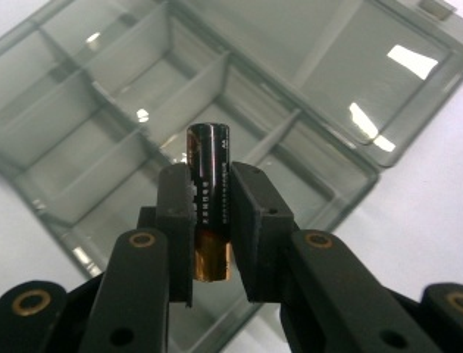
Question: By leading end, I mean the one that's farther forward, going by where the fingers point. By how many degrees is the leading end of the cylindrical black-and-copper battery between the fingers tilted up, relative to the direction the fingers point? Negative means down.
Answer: 61

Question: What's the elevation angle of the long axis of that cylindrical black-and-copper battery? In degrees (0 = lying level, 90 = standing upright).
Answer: 5 deg.

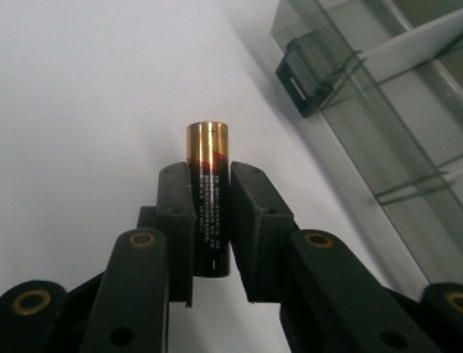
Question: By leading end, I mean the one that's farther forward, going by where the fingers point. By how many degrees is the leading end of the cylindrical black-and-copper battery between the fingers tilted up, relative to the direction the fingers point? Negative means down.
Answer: 71

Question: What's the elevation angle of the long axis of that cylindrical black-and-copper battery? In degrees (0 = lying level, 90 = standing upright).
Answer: 13 deg.

